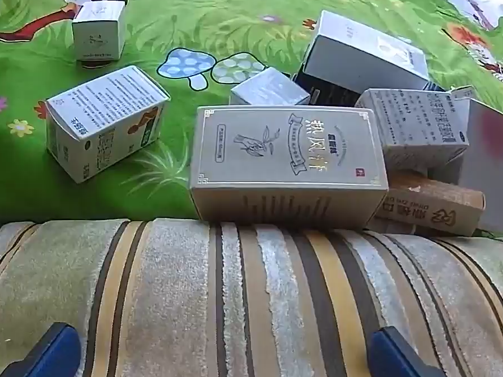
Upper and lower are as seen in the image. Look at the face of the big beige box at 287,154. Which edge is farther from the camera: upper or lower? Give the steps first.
Normal (right, down, forward): x=-0.03, y=-0.44, z=-0.90
Result: The upper edge.
